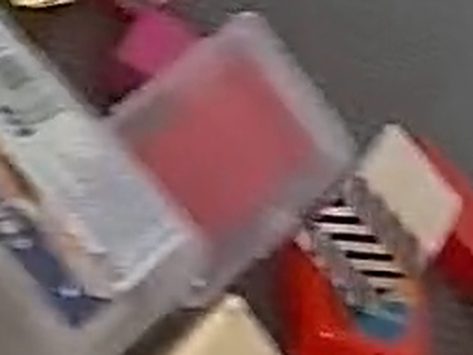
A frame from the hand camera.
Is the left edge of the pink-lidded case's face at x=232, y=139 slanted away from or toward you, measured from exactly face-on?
toward
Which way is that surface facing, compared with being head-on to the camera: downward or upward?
up
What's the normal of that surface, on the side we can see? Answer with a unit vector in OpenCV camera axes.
x=0.48, y=-0.42, z=-0.77
